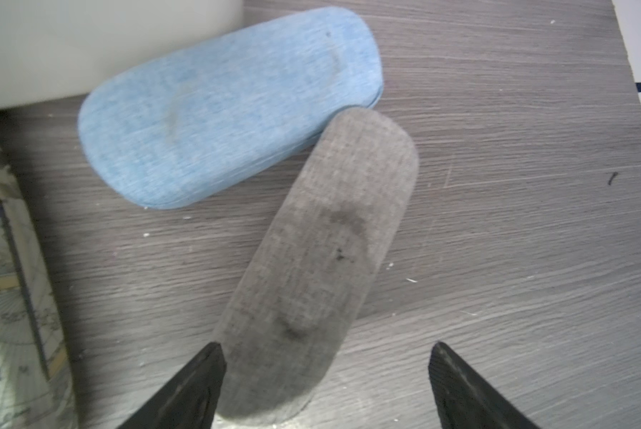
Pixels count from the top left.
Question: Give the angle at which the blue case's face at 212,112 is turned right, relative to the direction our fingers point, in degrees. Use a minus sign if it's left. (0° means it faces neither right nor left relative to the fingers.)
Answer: 17

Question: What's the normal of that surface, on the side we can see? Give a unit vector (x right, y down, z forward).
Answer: (0.20, 0.00, -0.98)

